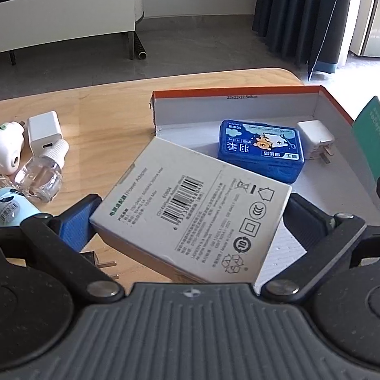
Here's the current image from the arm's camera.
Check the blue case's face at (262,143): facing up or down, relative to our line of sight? up
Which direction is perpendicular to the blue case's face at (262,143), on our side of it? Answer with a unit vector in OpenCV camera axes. x=0.03, y=-0.62, z=-0.79
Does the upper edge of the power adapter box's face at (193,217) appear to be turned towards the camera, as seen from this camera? nope
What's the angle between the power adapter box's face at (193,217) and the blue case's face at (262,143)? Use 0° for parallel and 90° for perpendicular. 8 degrees
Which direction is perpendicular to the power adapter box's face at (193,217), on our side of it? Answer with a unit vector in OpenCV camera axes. x=-0.02, y=-0.51, z=-0.86
